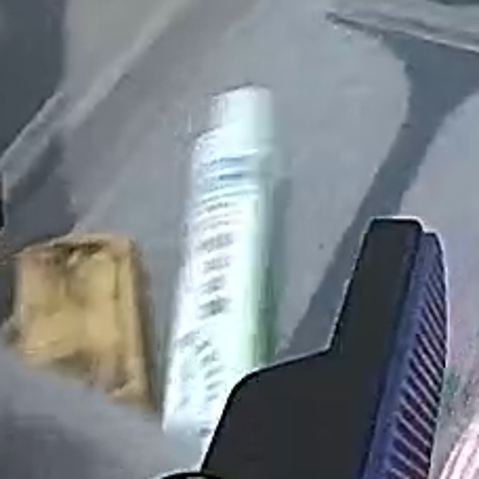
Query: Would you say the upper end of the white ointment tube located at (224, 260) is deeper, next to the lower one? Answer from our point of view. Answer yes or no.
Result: yes
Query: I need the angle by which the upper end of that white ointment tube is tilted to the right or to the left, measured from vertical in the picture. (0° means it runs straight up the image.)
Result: 6° to the right
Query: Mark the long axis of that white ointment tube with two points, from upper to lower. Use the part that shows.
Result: (244, 84) and (207, 436)
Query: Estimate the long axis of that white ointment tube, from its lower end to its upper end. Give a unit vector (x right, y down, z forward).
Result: x=0.10, y=-0.84, z=0.53
